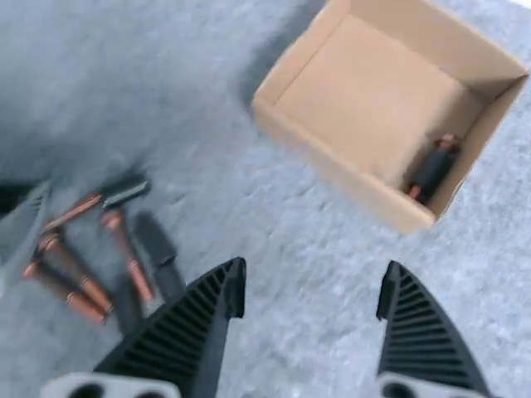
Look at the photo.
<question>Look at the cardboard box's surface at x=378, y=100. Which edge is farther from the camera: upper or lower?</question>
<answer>Upper.</answer>
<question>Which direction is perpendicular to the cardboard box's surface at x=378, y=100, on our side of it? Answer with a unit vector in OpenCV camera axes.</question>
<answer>[0.03, -0.20, -0.98]</answer>
